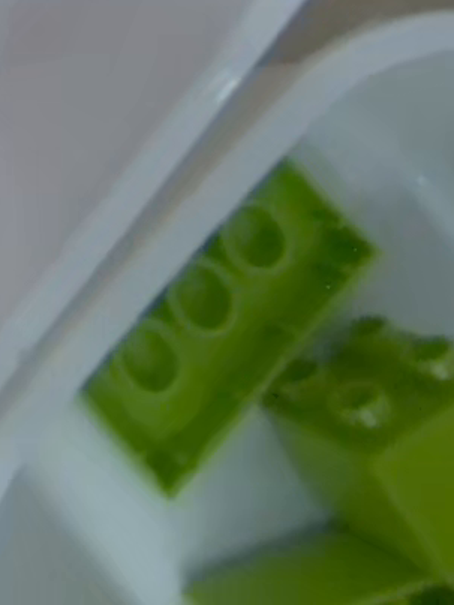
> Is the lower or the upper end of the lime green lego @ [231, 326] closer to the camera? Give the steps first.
Ends: upper [335, 197]; lower [127, 454]
Axis, lower to upper (right, down, forward): x=0.63, y=-0.76, z=0.17
Result: lower
